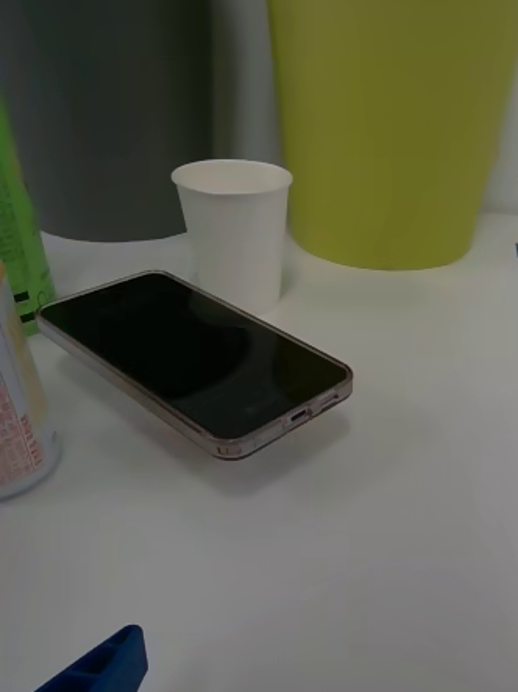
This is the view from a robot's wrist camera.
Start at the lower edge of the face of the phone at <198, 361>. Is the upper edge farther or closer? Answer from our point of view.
Farther
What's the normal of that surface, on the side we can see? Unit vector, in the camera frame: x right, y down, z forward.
[-0.04, -0.87, -0.49]
